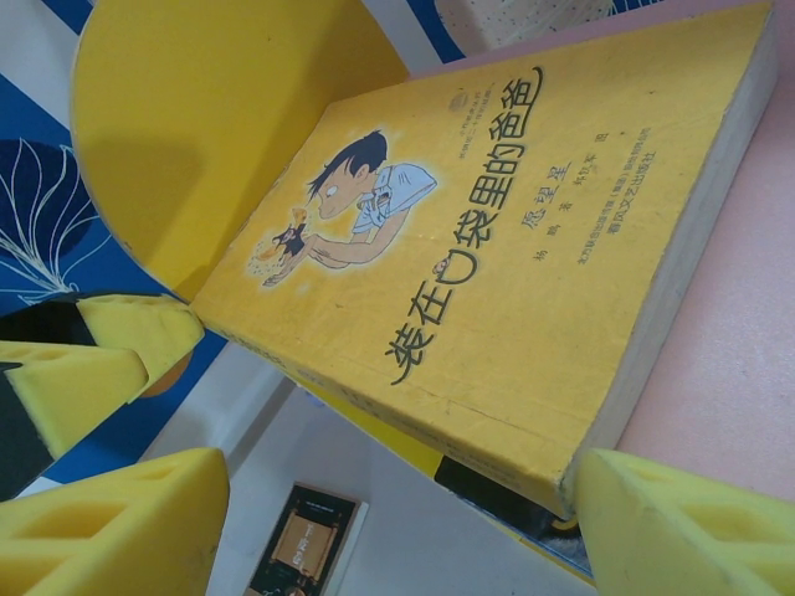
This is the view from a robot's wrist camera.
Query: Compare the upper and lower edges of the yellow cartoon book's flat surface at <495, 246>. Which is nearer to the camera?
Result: the lower edge
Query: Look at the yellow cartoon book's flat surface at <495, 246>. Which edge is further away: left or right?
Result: the left edge
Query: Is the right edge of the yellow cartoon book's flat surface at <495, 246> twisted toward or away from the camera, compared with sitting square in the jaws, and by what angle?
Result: toward the camera by 35 degrees
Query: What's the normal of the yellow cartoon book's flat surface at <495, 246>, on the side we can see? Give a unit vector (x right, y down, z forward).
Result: x=-0.57, y=-0.55, z=-0.61
